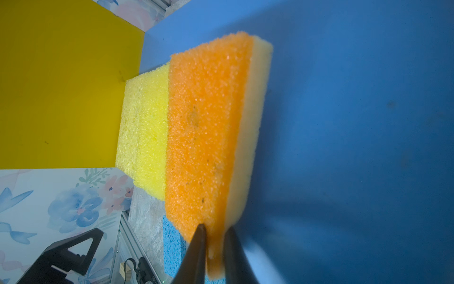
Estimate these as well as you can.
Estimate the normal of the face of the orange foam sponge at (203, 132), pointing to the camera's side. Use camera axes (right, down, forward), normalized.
[-0.69, 0.00, -0.72]
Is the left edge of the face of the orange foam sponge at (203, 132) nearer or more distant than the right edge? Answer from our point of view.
More distant.
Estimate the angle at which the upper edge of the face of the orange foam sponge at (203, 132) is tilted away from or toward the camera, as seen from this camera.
3° away.
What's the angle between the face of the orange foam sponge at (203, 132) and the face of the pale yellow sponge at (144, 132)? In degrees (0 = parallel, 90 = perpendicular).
5°.
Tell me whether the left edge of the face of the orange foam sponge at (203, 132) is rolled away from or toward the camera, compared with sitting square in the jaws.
Away.
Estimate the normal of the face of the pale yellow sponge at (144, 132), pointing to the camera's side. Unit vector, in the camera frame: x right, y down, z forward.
[-0.64, -0.06, -0.76]
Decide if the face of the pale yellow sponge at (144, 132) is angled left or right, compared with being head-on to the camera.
Left.
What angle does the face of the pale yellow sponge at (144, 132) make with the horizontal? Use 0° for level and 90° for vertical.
1°.
